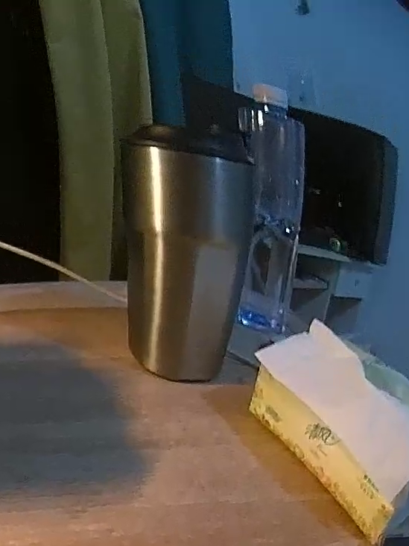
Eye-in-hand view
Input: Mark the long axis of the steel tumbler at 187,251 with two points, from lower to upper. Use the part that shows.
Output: 177,382 and 180,121
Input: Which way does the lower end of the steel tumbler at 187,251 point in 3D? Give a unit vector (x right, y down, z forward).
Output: x=-0.11, y=0.95, z=0.30
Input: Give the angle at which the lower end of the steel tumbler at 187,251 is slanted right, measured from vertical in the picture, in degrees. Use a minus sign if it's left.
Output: -1
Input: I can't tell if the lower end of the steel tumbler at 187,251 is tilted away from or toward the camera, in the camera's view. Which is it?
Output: away
